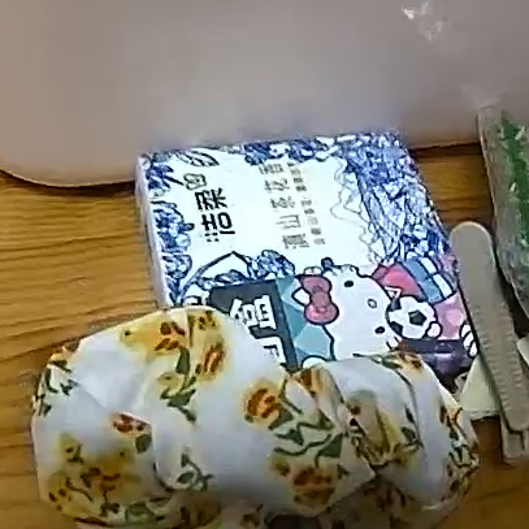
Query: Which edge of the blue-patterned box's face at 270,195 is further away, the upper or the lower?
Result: The upper edge
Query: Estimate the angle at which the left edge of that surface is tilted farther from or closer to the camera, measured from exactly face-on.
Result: Closer to the camera by 4°
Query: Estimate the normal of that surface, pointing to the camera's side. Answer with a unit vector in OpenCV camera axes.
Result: [0.04, -0.72, -0.69]
